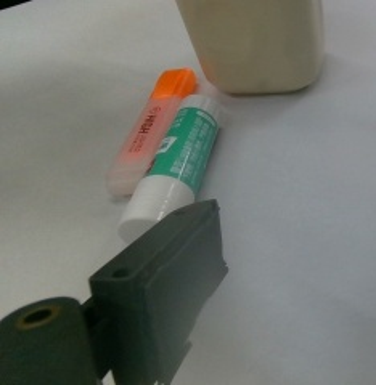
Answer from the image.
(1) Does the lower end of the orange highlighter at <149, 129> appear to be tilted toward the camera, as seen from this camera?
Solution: Yes
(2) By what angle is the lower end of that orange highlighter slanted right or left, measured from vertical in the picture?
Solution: Left by 28°
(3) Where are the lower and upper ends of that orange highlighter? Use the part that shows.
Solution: <114, 195> and <184, 66>
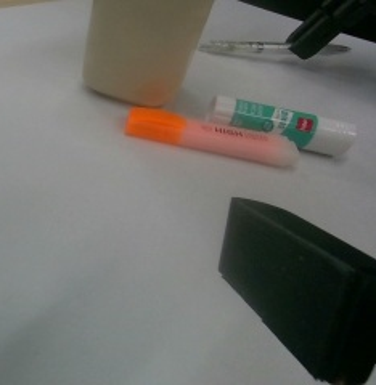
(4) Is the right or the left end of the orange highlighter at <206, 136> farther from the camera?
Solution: Right
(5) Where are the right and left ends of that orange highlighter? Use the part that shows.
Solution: <298, 155> and <127, 120>
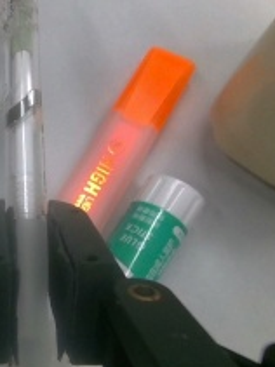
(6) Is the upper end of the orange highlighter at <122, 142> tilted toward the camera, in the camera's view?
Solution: No
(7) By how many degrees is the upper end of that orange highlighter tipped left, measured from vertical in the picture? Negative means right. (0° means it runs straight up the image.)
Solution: -31
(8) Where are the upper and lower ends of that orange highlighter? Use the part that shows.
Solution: <175, 54> and <76, 219>
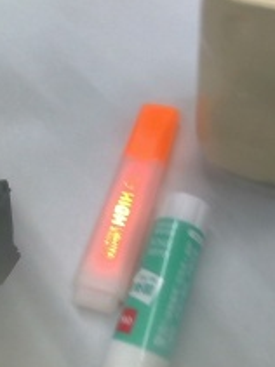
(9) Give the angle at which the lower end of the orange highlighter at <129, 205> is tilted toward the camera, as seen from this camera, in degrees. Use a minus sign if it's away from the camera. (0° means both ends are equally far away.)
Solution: 27
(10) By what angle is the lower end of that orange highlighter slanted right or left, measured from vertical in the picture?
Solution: Left by 19°
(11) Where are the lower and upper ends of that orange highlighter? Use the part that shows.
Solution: <92, 310> and <164, 104>
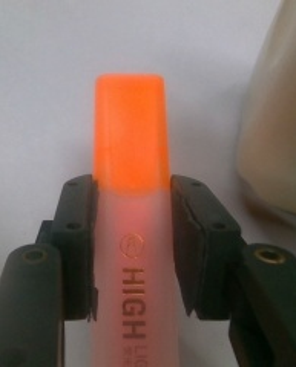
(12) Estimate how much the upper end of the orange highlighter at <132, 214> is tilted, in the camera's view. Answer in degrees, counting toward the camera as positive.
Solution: -12
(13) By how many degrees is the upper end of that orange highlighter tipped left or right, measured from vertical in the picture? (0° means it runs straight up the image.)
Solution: Left by 3°
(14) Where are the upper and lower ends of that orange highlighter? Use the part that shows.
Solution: <124, 74> and <140, 366>
